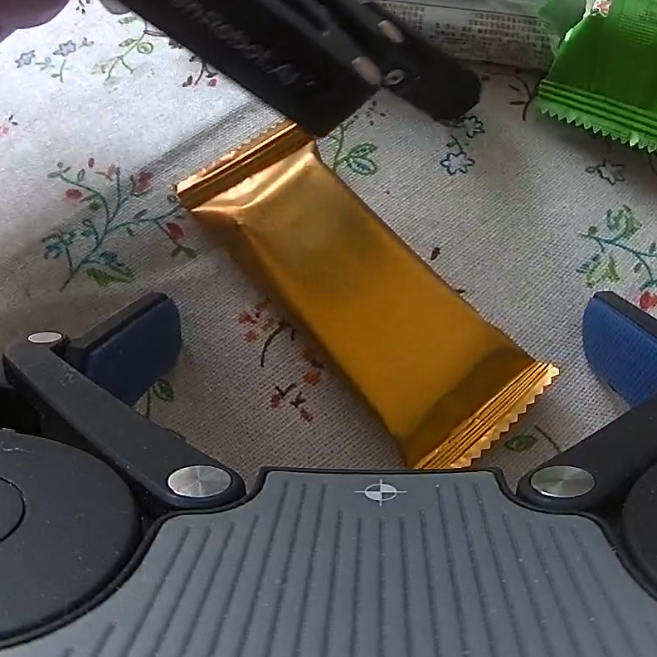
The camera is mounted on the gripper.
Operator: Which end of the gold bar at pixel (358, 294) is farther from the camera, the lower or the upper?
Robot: Upper.
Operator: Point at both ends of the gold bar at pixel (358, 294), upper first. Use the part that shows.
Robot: (223, 140) and (498, 441)
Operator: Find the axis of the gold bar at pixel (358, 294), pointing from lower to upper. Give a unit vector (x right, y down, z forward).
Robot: [-0.61, -0.72, 0.34]
